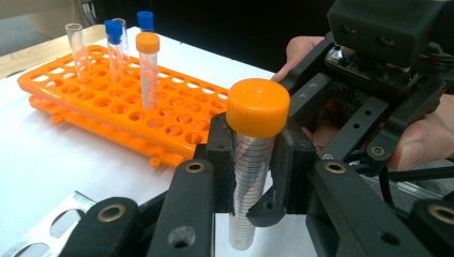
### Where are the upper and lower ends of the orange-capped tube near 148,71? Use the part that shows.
147,32 and 150,108

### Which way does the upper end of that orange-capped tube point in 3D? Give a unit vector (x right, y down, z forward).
x=0.21, y=-0.65, z=-0.73

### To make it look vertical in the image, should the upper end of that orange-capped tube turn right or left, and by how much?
turn it 2° right

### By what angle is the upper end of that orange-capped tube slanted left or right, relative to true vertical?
2° right

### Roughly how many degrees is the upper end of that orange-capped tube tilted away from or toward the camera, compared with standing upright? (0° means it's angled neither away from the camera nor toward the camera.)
6° toward

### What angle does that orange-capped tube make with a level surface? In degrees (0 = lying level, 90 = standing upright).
84°

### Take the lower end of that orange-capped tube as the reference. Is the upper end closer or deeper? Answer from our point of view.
closer

